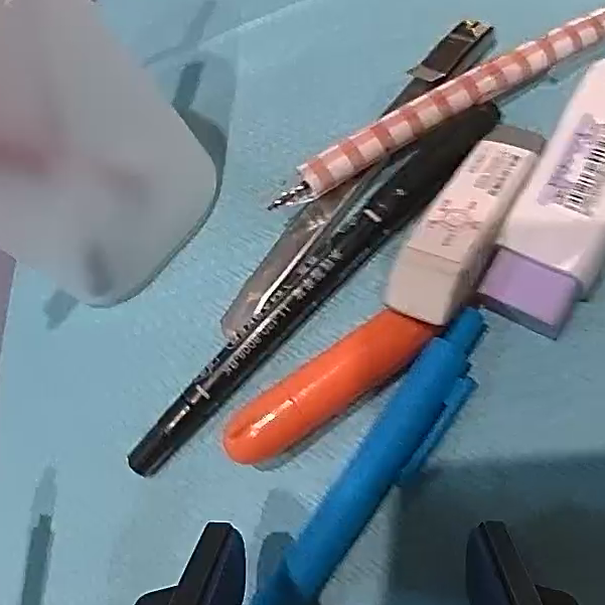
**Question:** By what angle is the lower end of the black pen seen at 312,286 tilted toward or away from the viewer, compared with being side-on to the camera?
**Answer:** 3° toward the viewer

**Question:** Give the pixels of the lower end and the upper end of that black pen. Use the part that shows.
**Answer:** 136,473 and 495,108

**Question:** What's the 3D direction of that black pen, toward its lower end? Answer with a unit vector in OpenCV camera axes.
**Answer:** [-0.70, 0.72, -0.01]

